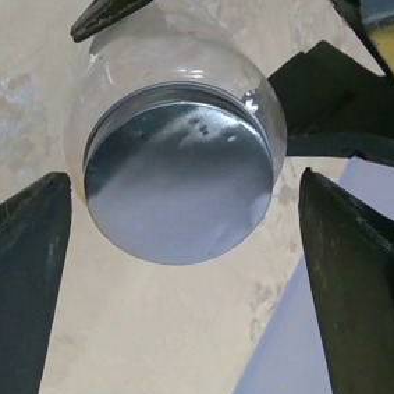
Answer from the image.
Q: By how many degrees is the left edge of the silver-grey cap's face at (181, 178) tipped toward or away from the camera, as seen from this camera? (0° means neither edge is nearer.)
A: 5° toward
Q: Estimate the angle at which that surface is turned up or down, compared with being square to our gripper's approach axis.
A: 25° up
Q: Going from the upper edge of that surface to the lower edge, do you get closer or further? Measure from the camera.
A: Further
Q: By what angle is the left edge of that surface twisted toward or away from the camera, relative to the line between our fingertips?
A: 5° toward
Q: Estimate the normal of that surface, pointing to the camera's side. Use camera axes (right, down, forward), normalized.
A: [0.11, 0.54, -0.83]
